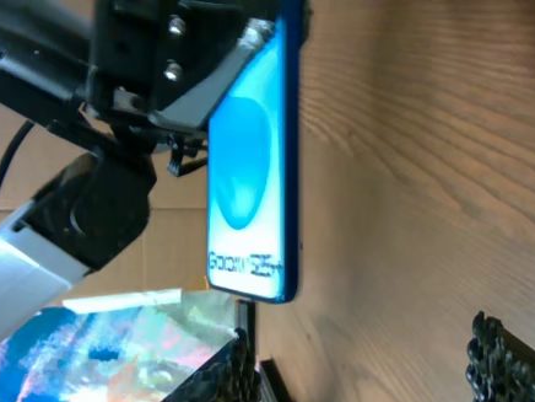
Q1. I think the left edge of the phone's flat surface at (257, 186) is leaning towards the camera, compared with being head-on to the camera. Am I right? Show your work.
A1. Normal (right, down, forward): x=-0.87, y=-0.02, z=-0.50
Result: No.

